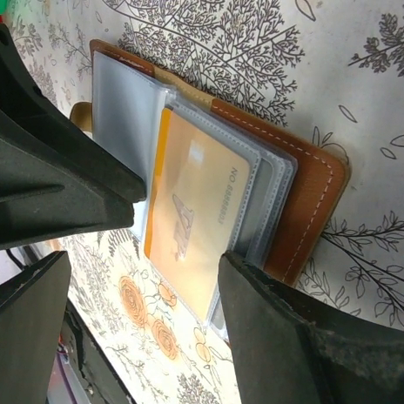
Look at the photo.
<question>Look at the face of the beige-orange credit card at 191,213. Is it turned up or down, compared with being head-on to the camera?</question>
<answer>Down</answer>
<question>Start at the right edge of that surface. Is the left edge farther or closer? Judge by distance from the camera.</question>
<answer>Farther</answer>
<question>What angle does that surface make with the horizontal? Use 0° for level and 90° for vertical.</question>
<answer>2°</answer>
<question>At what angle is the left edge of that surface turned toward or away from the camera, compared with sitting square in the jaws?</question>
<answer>59° away</answer>
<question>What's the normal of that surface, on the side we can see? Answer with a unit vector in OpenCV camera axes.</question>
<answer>(-0.78, 0.24, -0.58)</answer>
